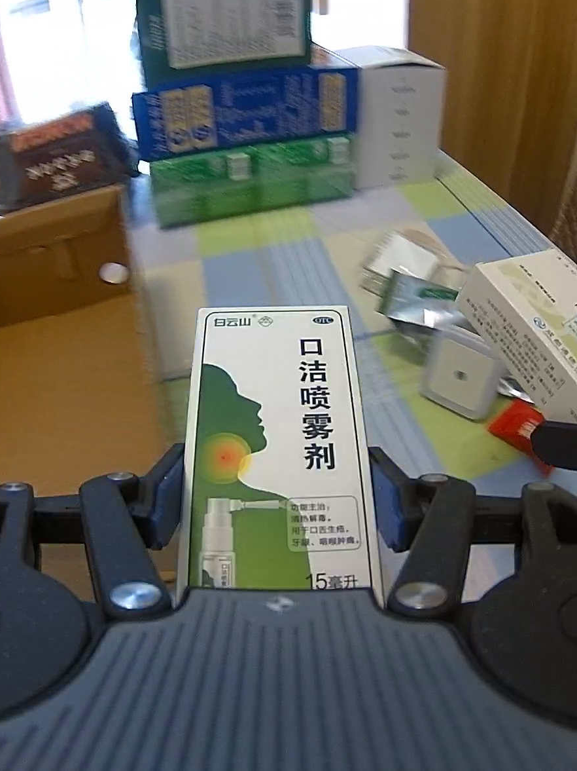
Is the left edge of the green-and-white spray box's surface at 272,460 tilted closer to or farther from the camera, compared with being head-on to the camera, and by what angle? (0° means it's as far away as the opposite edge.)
3° farther
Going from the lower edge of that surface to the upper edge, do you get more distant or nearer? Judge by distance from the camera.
More distant
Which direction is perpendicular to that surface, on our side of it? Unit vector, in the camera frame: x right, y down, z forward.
[-0.02, -0.52, -0.85]
